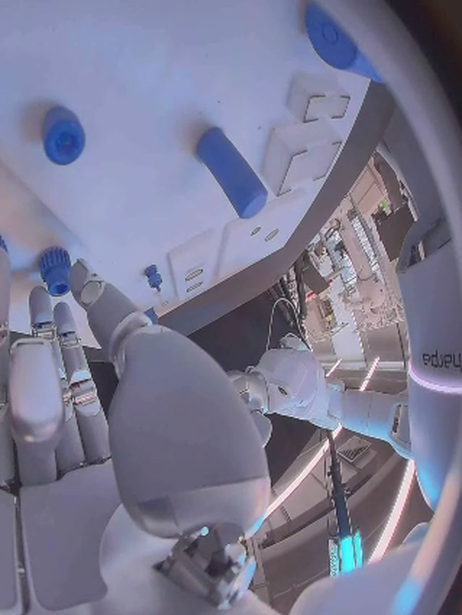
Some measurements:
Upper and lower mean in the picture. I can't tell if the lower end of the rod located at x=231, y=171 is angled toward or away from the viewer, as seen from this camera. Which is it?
toward
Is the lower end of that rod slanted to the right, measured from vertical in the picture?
yep
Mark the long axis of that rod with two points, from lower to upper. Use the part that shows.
x=259, y=209 and x=200, y=137
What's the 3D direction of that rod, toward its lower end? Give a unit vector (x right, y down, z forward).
[0.52, 0.85, -0.07]
